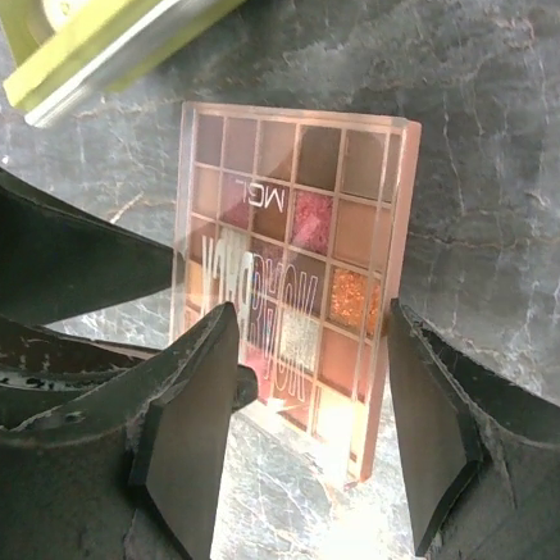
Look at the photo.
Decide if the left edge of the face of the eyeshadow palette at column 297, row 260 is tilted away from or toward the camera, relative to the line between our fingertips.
Away from the camera

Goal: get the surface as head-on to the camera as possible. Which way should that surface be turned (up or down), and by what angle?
Turn it 3° up

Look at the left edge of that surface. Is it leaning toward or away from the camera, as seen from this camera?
Away from the camera

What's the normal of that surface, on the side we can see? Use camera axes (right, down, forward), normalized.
(-0.73, 0.06, -0.69)

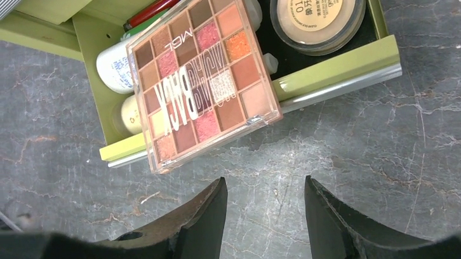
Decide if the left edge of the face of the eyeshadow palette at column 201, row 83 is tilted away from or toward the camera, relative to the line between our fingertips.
Away from the camera

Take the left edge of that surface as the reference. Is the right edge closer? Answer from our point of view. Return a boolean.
True

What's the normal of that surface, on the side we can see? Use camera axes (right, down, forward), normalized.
(-0.55, -0.14, -0.82)

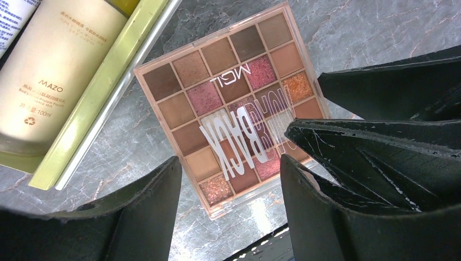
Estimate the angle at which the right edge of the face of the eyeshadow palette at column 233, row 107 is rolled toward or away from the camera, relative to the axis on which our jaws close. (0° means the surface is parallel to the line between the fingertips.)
6° away from the camera

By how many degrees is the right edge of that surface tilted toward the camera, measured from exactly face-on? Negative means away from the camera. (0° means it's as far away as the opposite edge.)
-6

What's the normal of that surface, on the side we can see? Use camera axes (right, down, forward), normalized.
(0.10, 0.08, -0.99)

